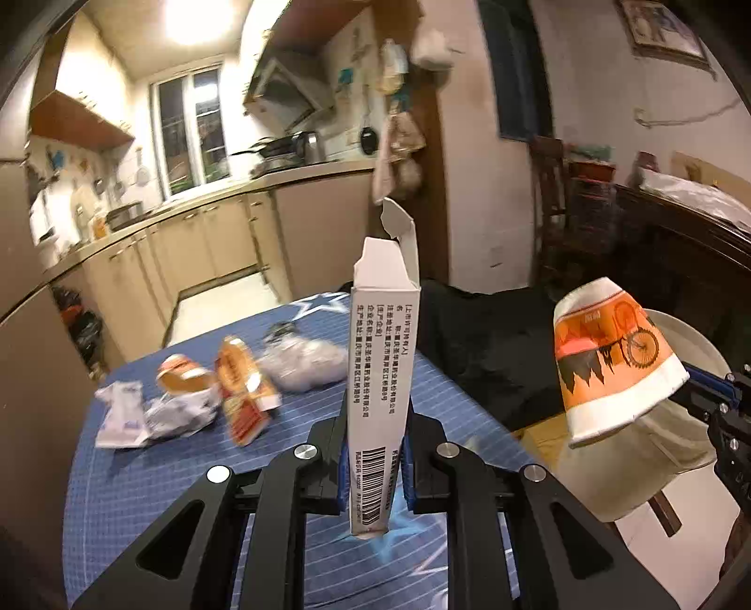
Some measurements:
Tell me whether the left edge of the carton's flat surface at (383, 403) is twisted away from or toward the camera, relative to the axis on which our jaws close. Toward the camera
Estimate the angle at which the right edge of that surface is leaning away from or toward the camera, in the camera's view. Away from the camera by 18 deg
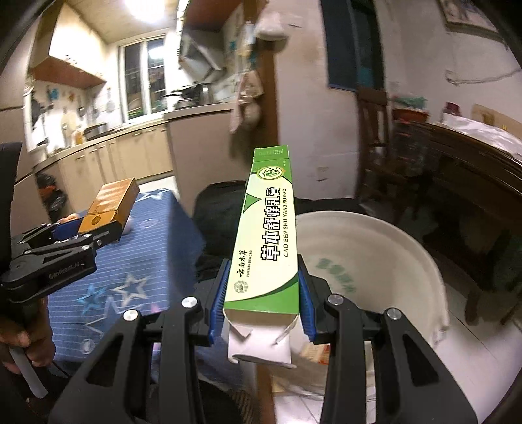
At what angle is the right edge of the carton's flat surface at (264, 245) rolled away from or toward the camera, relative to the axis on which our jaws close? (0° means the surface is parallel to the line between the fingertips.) Toward the camera by 3 deg
